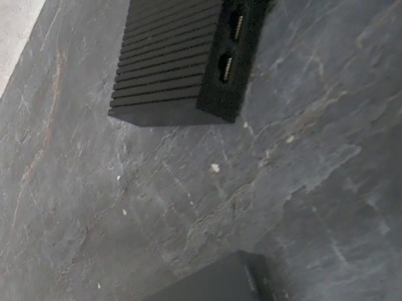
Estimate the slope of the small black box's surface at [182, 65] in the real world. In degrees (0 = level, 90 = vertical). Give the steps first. Normal (right, down, forward): x=-0.64, y=-0.21, z=-0.74
Up: x=-0.65, y=-0.18, z=-0.74
Result: 2 degrees
